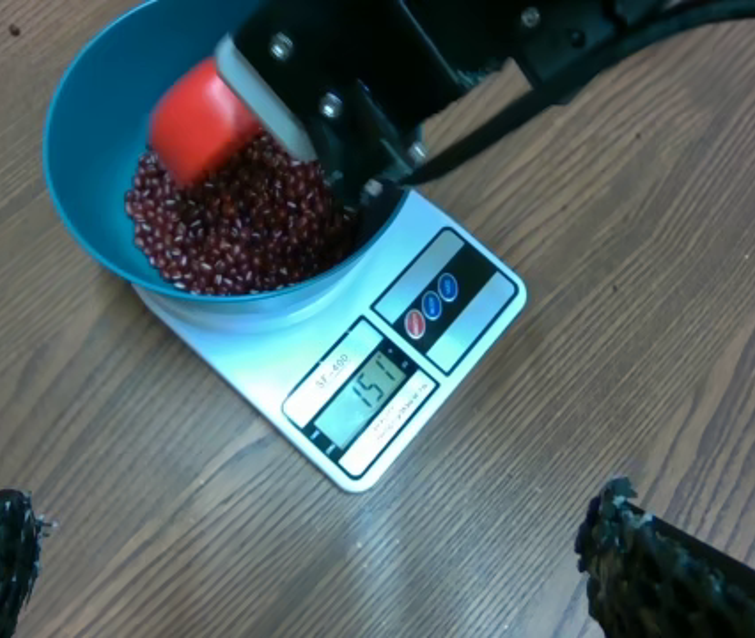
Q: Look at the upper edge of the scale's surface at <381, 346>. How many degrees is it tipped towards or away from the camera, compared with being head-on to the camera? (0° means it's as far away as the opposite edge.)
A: Away from the camera by 12 deg.
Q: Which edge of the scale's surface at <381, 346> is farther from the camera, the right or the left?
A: The right edge.
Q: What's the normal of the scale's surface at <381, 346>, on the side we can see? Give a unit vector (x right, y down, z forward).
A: (0.16, -0.24, -0.96)
